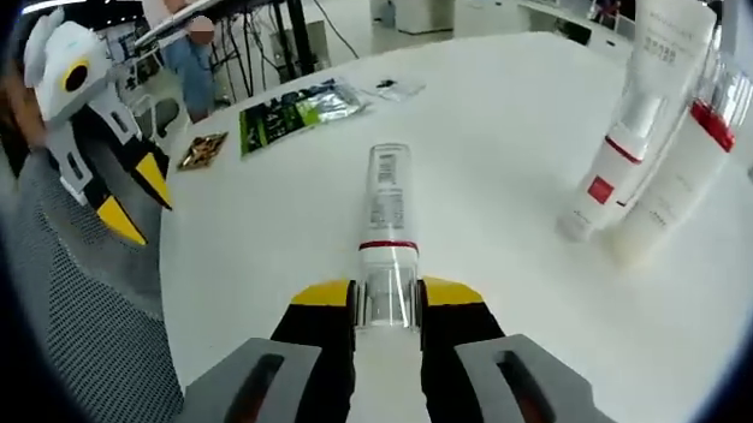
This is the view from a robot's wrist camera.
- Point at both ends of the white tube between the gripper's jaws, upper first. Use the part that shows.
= (392, 144) and (383, 327)
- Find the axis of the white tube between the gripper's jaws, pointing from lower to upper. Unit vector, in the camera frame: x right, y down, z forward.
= (0.07, -0.79, 0.61)
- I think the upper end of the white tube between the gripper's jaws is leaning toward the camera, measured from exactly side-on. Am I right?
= No
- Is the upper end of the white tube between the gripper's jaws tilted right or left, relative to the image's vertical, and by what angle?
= 3 degrees right
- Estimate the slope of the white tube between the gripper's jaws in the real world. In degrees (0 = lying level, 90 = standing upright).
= 0 degrees
